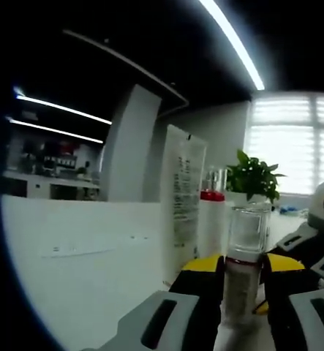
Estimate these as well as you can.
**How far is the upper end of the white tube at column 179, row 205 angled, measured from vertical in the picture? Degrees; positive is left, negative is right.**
-3

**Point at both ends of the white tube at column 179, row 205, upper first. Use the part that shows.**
column 189, row 127 and column 180, row 284

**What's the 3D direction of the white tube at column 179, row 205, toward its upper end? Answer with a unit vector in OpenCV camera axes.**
[0.12, -0.99, 0.12]

